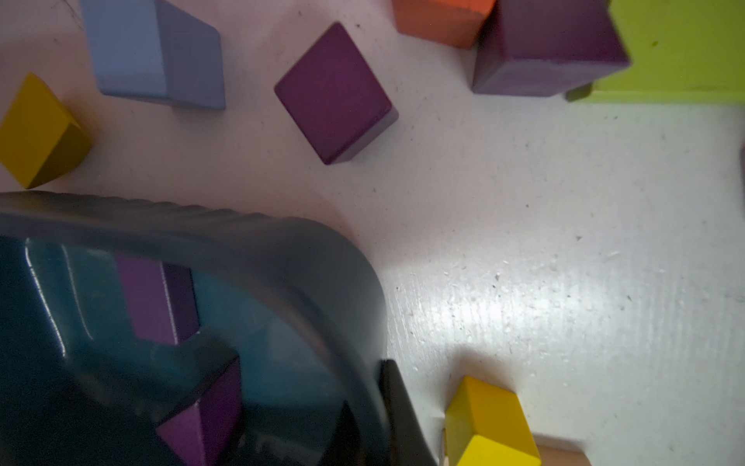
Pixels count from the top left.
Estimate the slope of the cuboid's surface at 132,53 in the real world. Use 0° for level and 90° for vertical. 2 degrees
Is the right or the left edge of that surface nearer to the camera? the right edge
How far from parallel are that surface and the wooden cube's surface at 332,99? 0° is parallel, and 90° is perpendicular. 2 degrees
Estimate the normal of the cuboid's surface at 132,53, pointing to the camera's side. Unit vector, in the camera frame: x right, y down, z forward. (-0.14, 0.33, -0.93)
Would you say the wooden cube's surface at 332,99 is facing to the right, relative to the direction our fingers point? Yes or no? no
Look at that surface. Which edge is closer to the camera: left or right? the right edge
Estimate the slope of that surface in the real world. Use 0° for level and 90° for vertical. 0 degrees
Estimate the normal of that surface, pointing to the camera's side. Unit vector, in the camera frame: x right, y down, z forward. (-0.16, 0.30, -0.94)
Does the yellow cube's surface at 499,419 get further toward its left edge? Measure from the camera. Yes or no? no
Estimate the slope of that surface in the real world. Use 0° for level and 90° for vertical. 89 degrees
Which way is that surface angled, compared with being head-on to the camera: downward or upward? upward
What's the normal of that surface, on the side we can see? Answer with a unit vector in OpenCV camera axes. (0.25, -0.90, -0.35)
